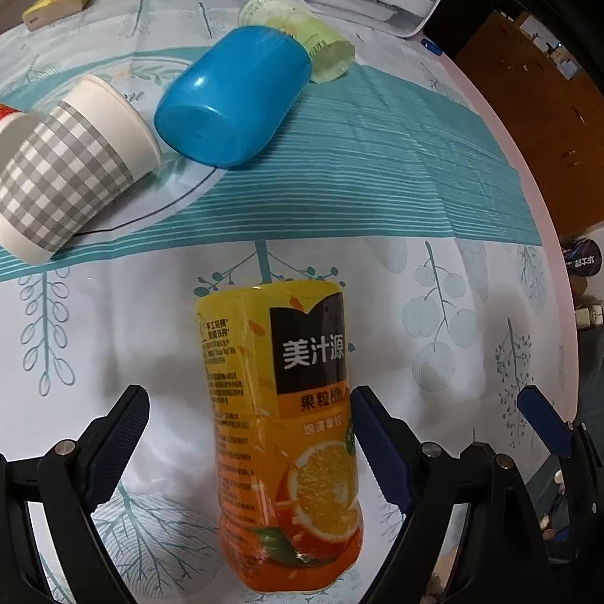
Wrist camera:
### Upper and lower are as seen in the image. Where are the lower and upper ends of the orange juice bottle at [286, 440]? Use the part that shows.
[296, 592] and [269, 283]

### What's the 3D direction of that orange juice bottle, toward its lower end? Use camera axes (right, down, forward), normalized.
x=0.14, y=0.97, z=-0.18

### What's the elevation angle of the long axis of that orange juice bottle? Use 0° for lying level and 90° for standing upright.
1 deg

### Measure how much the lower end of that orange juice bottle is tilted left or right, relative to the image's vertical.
5 deg right

